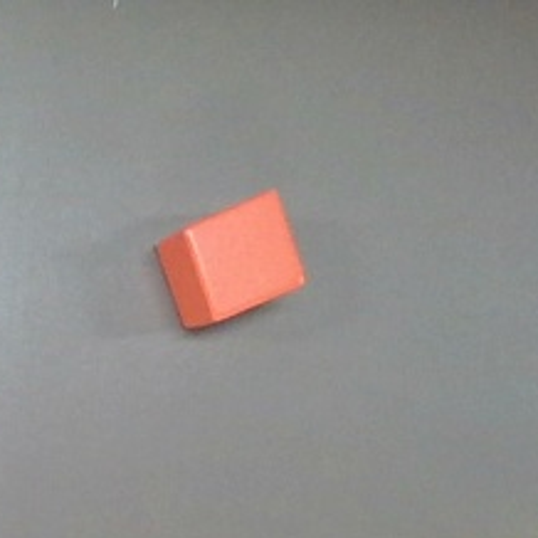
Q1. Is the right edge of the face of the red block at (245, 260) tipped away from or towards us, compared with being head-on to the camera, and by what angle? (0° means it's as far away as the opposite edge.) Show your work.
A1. Normal (right, down, forward): (0.40, 0.02, -0.91)
Result: Away from us by 23 degrees.

